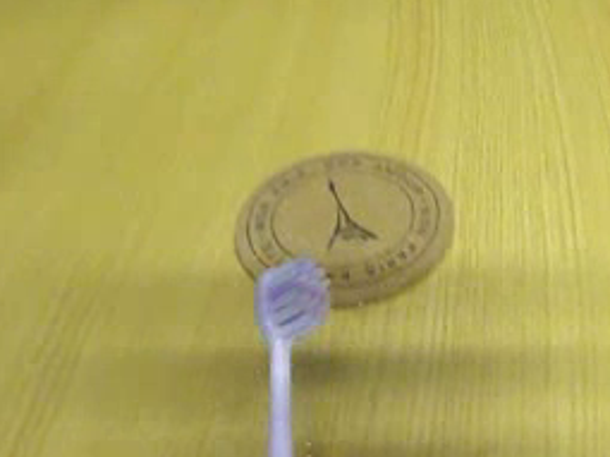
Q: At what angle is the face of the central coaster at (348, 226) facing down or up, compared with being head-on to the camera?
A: 43° up
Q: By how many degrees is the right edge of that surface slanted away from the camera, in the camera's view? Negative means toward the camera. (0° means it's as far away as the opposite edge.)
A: -8
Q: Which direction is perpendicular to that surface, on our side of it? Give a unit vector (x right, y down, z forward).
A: (-0.14, -0.68, -0.72)
